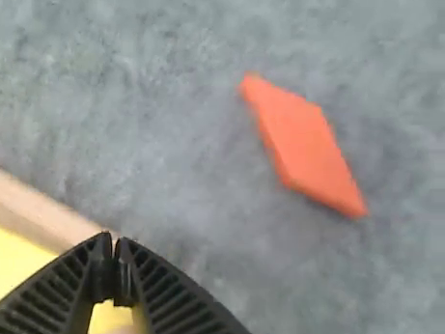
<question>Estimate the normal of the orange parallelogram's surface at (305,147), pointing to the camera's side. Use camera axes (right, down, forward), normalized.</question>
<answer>[0.33, -0.27, -0.91]</answer>
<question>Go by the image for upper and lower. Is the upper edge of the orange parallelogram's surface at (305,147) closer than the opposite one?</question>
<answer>no</answer>
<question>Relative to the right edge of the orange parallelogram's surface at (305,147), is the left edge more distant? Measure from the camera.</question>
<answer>no</answer>
